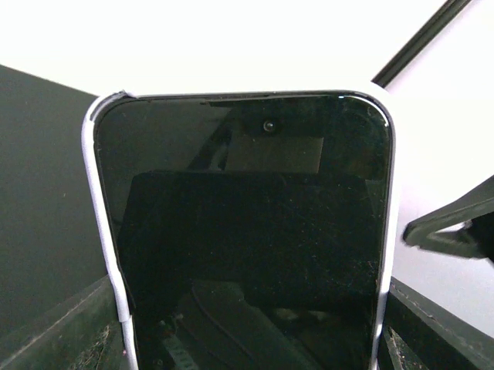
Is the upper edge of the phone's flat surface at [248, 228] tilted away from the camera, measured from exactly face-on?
no
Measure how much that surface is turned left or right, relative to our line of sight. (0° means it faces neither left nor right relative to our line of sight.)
6° left
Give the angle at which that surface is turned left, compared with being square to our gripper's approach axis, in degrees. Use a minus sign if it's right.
5
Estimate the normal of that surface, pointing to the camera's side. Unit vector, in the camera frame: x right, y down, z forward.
[-0.10, 0.23, -0.97]
